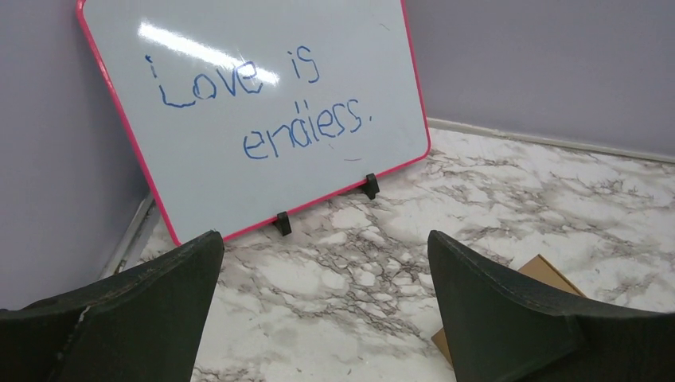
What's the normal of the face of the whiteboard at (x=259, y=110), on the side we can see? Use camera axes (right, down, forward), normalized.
(0.48, 0.11, -0.87)
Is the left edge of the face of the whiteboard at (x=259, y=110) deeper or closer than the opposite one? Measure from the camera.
Closer
